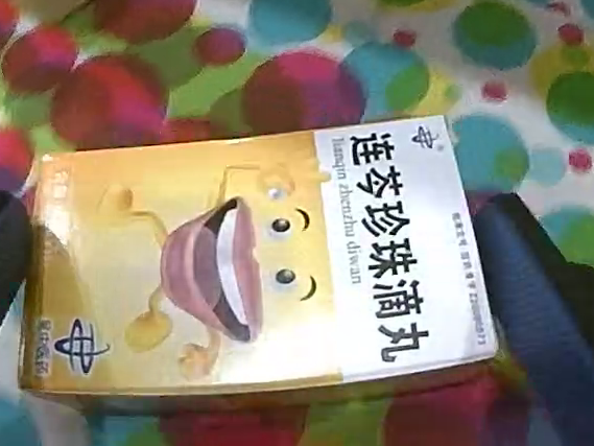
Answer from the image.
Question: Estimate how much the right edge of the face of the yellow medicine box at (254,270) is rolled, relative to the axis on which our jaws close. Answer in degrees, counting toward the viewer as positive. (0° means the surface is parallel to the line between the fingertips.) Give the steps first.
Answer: Normal (right, down, forward): (-0.09, -0.33, -0.94)
Line between the fingertips: (1.00, -0.01, 0.08)
Result: 9

